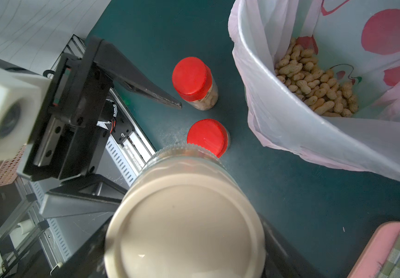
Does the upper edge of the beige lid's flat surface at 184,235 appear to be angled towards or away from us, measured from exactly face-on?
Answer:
Towards.
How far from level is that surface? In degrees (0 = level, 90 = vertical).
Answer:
20°.
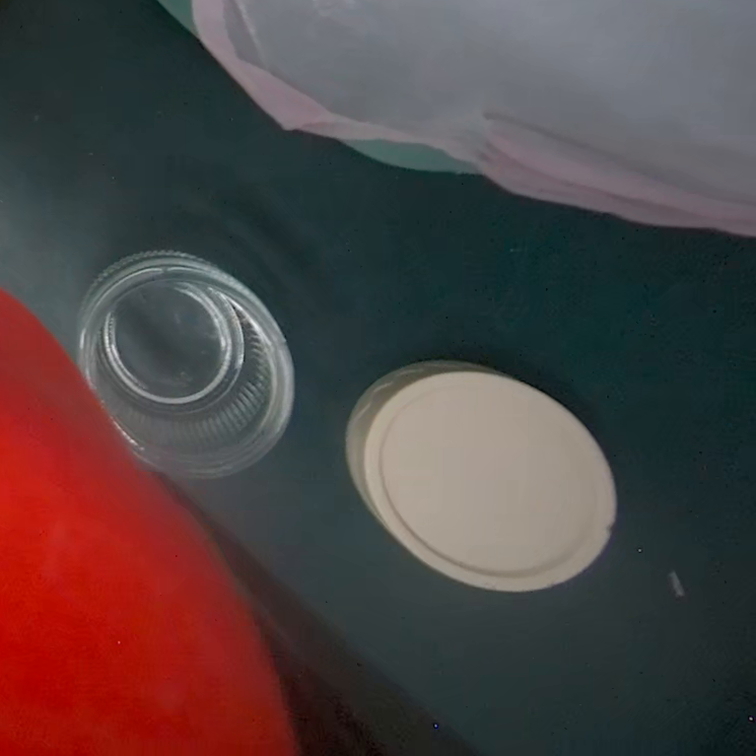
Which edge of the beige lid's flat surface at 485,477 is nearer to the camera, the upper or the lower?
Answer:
Upper.
